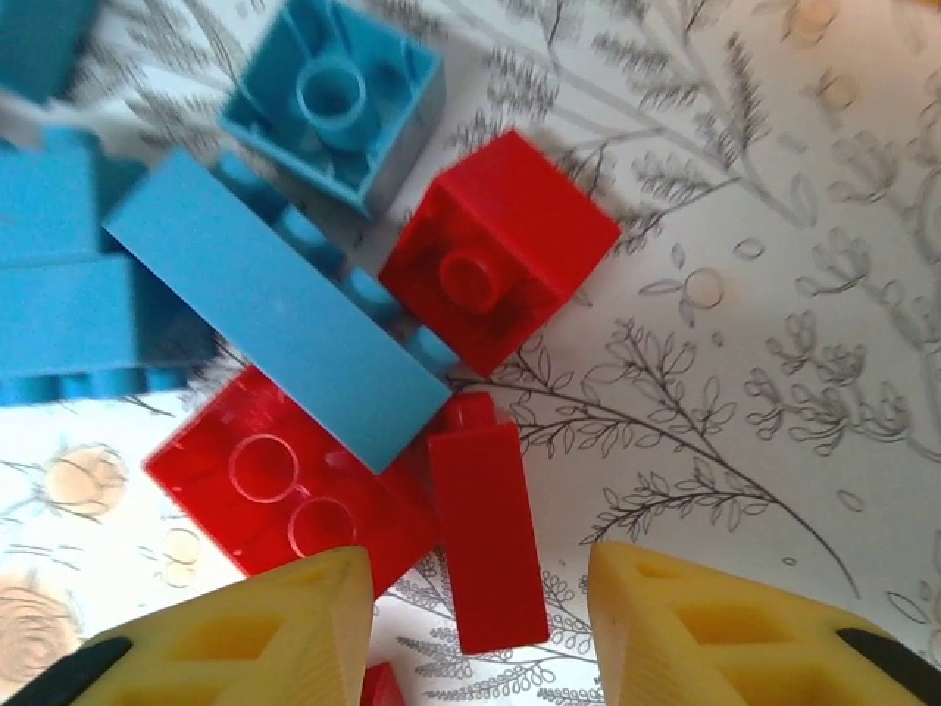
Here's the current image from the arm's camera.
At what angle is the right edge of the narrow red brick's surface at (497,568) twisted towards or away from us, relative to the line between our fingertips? towards by 1 degree
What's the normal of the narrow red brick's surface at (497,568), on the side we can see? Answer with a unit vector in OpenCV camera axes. x=-0.02, y=0.01, z=-1.00
